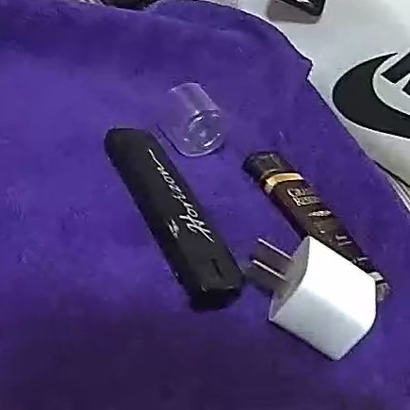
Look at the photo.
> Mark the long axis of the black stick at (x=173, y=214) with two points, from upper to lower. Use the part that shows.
(x=116, y=126) and (x=225, y=306)
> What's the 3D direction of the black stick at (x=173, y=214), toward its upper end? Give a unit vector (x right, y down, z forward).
(-0.45, -0.70, 0.56)
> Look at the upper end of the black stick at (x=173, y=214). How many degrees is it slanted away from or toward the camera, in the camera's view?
36 degrees away from the camera
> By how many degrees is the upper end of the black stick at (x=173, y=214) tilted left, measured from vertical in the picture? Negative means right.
31
